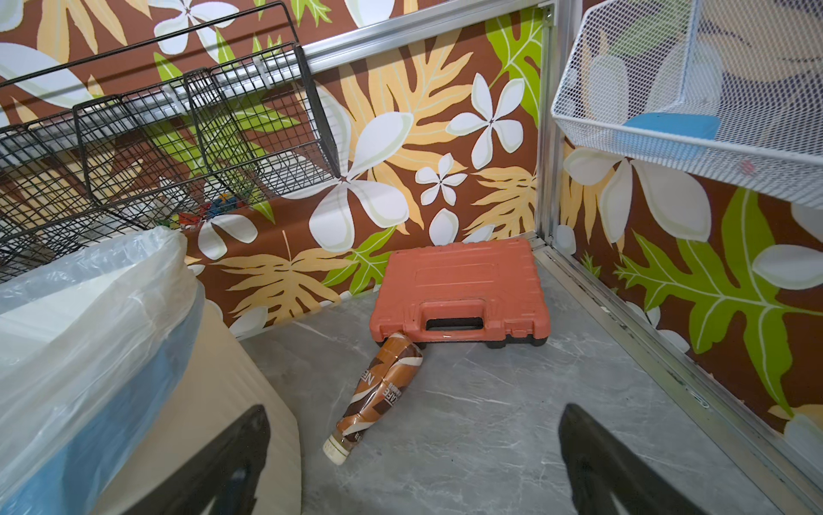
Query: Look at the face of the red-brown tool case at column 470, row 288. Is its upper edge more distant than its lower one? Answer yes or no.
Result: yes
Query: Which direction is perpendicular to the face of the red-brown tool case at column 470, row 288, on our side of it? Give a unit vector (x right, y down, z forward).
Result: x=-0.22, y=-0.76, z=-0.61
